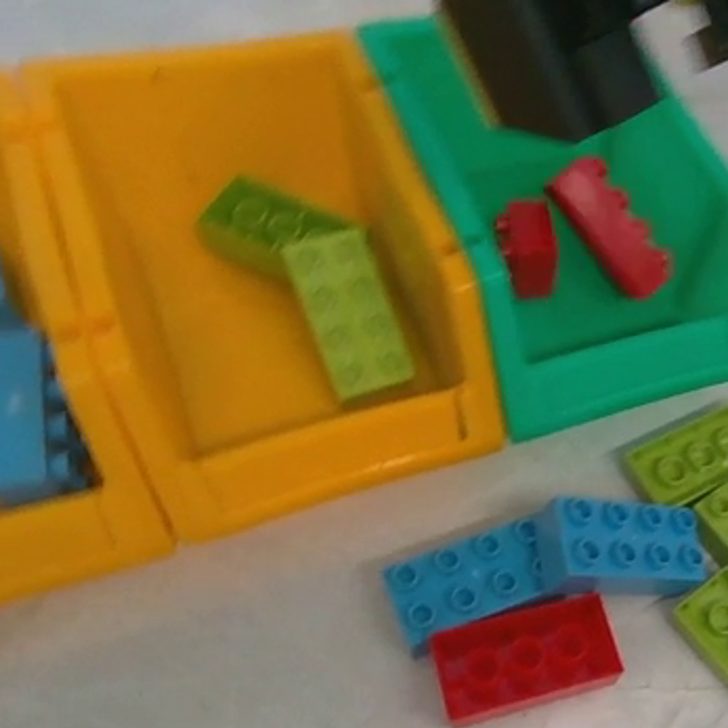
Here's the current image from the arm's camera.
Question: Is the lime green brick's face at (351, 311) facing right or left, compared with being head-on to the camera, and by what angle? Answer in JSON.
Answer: {"direction": "none", "degrees": 0}

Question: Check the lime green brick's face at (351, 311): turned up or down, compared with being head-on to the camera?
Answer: Up.

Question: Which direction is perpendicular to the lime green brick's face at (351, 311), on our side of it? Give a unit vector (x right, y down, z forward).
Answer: (0.02, -0.21, -0.98)

